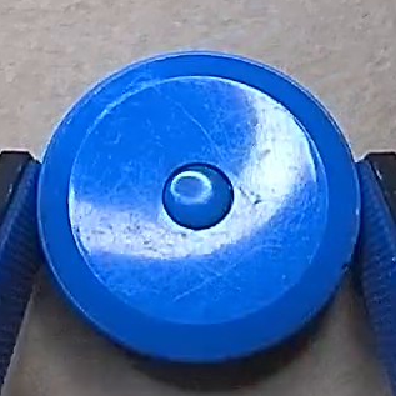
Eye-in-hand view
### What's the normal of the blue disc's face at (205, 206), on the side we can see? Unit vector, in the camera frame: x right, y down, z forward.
(-0.01, -0.19, -0.98)

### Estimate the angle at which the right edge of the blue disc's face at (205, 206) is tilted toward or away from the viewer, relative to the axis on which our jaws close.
1 degree toward the viewer

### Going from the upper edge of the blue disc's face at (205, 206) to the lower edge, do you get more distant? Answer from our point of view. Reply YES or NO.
NO

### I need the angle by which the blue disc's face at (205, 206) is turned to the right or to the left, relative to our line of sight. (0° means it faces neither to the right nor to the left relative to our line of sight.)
0 degrees

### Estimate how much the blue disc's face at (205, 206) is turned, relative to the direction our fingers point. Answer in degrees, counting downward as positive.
-43

